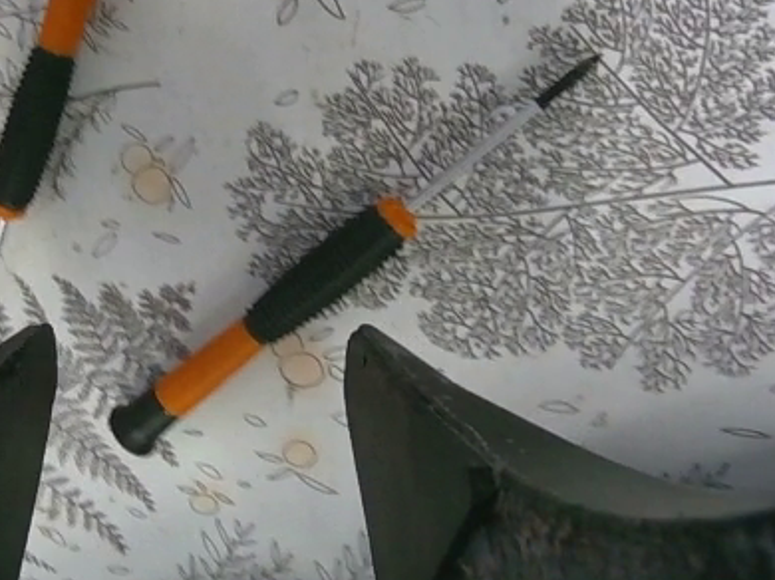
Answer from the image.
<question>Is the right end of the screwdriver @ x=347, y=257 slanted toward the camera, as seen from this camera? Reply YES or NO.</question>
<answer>YES</answer>
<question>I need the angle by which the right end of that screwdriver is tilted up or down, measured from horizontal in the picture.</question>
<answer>39° up.</answer>
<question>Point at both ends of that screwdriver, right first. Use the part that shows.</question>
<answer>x=598, y=55 and x=118, y=440</answer>
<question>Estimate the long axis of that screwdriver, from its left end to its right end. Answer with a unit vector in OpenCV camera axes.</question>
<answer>x=0.77, y=-0.61, z=-0.16</answer>
